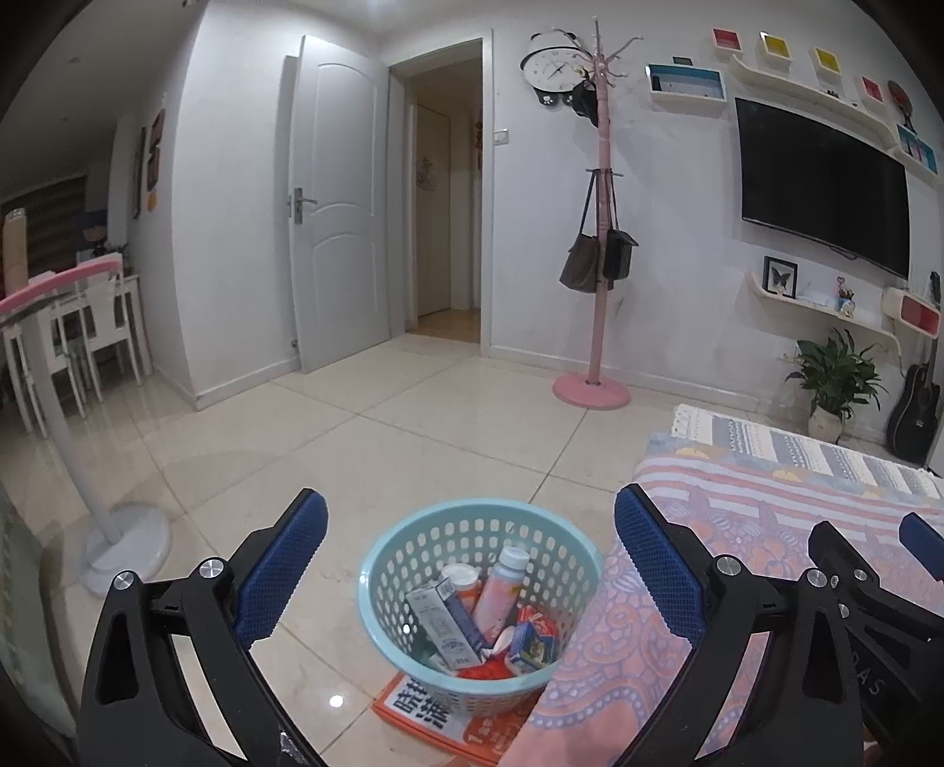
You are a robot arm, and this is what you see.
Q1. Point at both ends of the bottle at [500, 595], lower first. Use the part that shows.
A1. [480, 642] and [518, 548]

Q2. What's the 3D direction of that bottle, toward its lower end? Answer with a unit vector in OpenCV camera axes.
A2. (-0.31, 0.94, -0.15)

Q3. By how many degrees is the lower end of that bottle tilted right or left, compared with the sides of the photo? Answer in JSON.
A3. {"direction": "left", "degrees": 22}

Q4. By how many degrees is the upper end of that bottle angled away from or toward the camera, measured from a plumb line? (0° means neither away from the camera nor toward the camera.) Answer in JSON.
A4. {"direction": "away", "degrees": 33}

